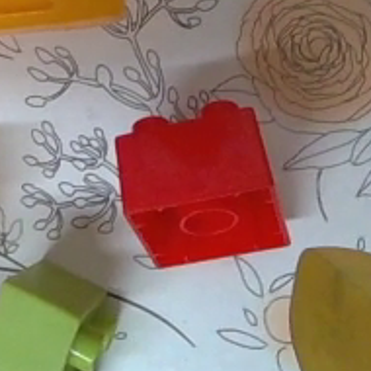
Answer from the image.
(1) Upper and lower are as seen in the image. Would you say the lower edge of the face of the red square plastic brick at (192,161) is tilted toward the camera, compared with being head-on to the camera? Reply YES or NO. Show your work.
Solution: Normal (right, down, forward): x=-0.16, y=-0.41, z=-0.90
Result: YES
